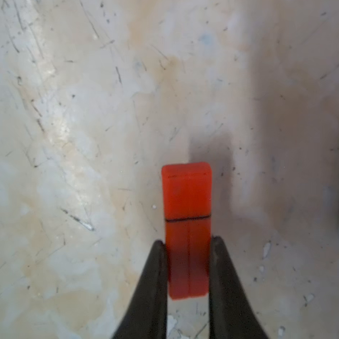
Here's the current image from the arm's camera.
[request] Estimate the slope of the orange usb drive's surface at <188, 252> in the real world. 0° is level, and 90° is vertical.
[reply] 5 degrees
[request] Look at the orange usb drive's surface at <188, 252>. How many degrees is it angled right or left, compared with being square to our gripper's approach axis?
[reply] Right by 8 degrees
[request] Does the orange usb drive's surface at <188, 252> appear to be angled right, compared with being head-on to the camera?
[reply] Yes
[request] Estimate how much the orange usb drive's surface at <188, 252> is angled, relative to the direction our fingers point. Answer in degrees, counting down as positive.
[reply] -11
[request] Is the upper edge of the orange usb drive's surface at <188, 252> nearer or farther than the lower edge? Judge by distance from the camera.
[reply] Nearer
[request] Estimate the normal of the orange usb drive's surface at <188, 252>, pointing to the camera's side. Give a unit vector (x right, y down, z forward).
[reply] x=0.07, y=0.45, z=-0.89
